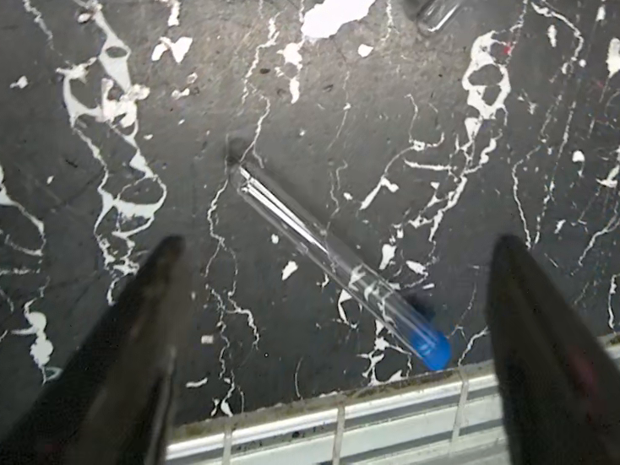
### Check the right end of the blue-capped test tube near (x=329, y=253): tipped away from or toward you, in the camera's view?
Away.

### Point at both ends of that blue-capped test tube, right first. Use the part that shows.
(x=448, y=361) and (x=224, y=158)

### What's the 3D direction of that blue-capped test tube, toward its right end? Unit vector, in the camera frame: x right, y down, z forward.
[0.60, 0.47, 0.65]

